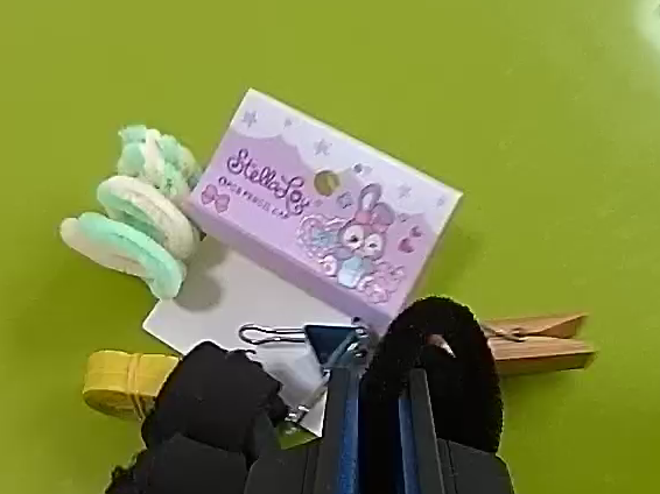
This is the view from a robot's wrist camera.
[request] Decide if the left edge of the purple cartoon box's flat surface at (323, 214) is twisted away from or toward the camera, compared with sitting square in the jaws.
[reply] Away from the camera
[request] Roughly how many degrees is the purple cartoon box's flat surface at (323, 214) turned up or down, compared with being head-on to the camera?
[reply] 6° up
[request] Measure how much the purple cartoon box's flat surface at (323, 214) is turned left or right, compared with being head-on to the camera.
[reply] 14° left
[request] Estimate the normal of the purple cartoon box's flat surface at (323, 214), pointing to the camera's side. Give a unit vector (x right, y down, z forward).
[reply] x=-0.23, y=-0.06, z=-0.97
